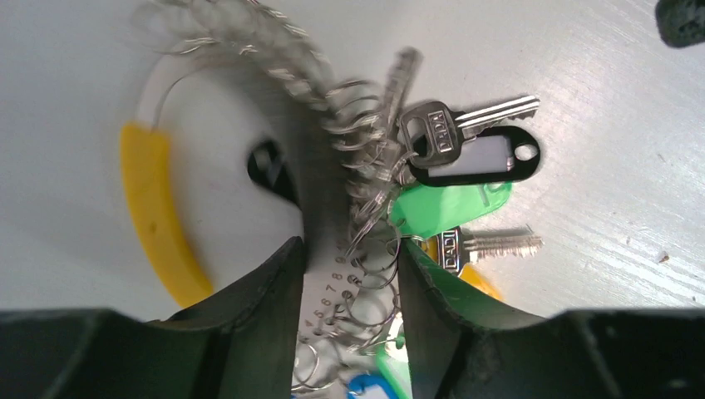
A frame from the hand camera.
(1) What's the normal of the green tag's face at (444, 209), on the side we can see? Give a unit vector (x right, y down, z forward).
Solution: x=0.05, y=0.31, z=-0.95
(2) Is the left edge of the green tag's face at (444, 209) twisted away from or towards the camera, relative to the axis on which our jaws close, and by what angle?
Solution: 3° towards.
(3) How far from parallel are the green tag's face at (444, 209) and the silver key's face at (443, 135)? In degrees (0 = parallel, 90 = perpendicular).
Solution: 17°.
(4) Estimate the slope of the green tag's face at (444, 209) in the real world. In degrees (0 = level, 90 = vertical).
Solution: 3°.
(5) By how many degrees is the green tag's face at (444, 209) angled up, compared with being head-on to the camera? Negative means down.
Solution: -20
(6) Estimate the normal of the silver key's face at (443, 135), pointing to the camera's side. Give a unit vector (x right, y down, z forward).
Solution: x=0.01, y=0.03, z=-1.00
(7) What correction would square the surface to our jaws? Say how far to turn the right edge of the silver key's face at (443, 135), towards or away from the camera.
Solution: Turn it 1° towards the camera.
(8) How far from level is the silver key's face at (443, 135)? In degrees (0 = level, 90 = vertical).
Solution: 15°.
